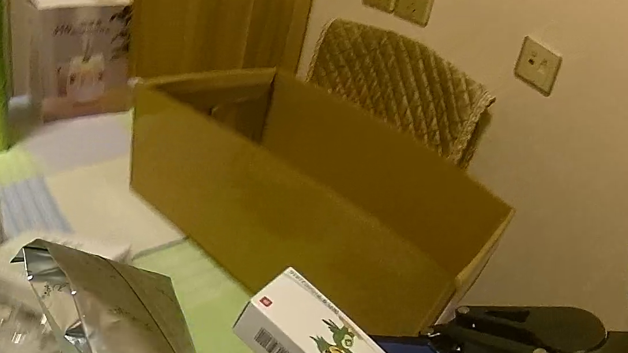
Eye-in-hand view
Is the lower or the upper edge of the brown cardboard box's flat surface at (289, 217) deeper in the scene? the lower edge
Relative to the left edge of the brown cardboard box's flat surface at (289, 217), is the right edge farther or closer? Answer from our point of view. closer
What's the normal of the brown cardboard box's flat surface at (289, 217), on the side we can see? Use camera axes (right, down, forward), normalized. x=-0.58, y=0.21, z=-0.79
